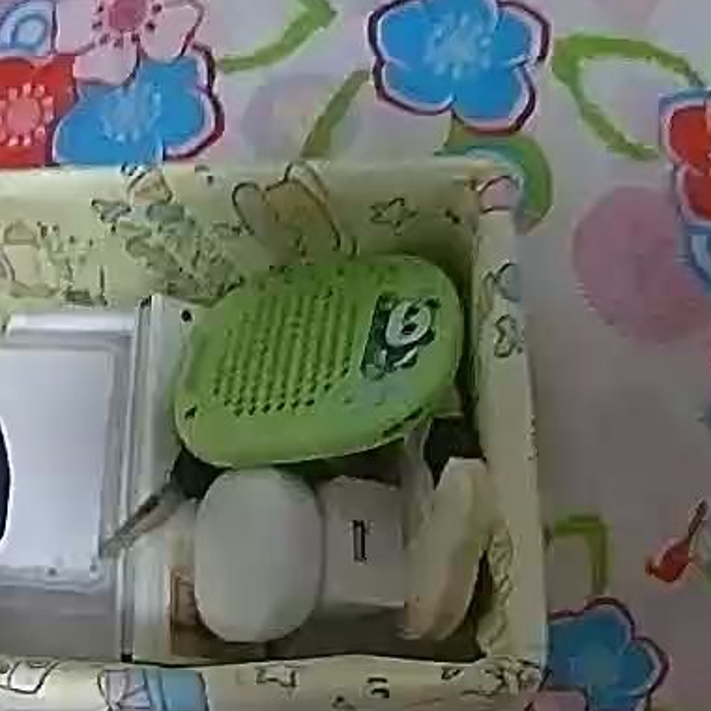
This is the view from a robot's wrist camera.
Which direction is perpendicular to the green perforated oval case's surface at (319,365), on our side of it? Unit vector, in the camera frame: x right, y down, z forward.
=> x=-0.39, y=-0.59, z=-0.71
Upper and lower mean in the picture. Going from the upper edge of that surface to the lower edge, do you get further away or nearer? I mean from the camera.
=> Nearer.
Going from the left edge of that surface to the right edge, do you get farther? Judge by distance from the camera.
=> No.
